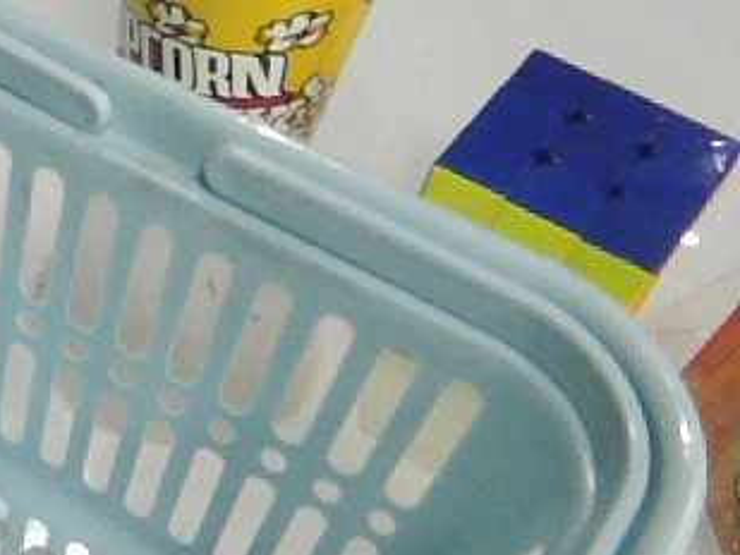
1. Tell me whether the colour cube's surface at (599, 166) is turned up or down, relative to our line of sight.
up
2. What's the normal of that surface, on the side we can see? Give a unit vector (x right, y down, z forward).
x=0.30, y=-0.66, z=-0.69
